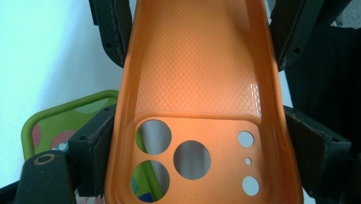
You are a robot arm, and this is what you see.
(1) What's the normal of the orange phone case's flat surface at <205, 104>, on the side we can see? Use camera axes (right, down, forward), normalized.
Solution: [0.03, -0.35, -0.93]
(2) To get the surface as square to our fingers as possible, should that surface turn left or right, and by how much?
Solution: Turn it 2° left.
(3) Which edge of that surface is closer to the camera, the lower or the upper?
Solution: Lower.
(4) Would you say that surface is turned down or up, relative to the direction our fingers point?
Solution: Up.
